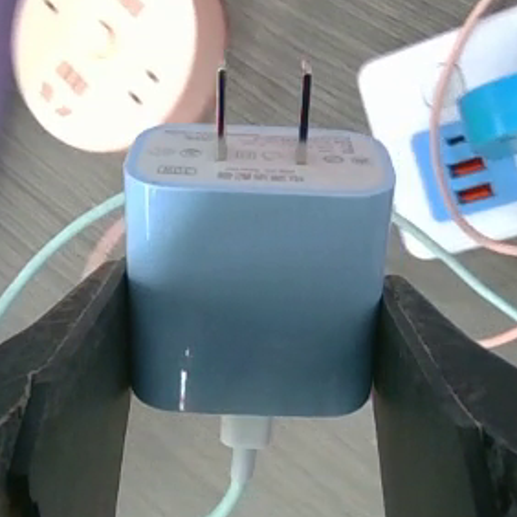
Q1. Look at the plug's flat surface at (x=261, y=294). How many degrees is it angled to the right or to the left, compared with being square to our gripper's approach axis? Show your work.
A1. Normal (right, down, forward): (-0.02, 0.45, -0.89)
Fingers: (0.01, -0.82, 0.58)
Result: 0 degrees

